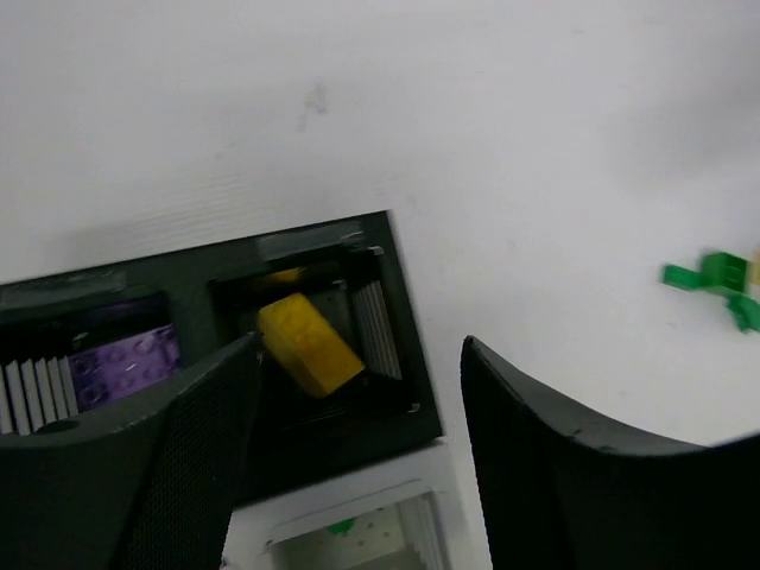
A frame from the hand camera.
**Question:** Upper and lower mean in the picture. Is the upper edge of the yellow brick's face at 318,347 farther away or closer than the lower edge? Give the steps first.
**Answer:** Normal (right, down, forward): [-0.14, -0.73, -0.67]
Result: Farther away

